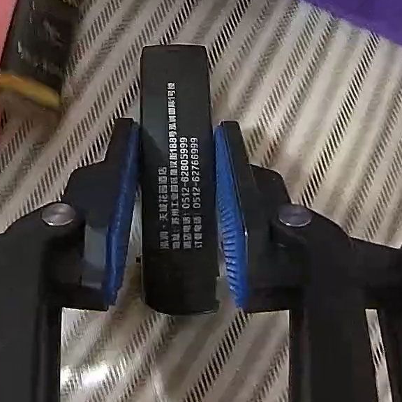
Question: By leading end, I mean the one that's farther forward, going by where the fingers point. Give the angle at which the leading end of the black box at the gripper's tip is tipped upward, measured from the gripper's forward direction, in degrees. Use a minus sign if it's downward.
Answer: 47

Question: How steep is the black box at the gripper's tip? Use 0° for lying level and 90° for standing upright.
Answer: 1°

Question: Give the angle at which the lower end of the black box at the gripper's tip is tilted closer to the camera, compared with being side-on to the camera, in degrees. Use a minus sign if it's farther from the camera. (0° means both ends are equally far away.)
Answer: 8

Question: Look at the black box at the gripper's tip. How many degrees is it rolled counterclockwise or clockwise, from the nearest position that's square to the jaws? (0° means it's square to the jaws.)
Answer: counterclockwise by 2°

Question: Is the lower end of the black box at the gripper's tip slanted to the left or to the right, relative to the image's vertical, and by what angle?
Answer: to the right by 2°

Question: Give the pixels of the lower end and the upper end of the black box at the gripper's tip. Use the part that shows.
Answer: (183,315) and (176,46)

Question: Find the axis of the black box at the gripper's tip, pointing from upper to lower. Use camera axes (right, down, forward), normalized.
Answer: (0.04, 1.00, -0.08)

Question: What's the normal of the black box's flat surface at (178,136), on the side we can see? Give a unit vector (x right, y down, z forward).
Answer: (0.05, -0.10, -0.99)

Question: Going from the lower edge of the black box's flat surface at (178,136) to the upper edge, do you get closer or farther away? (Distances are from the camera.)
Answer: farther away

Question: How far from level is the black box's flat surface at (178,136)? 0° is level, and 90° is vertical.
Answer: 3°

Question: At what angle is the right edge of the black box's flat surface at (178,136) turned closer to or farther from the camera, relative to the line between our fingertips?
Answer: 0°

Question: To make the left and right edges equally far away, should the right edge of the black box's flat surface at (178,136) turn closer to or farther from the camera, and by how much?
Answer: 0°

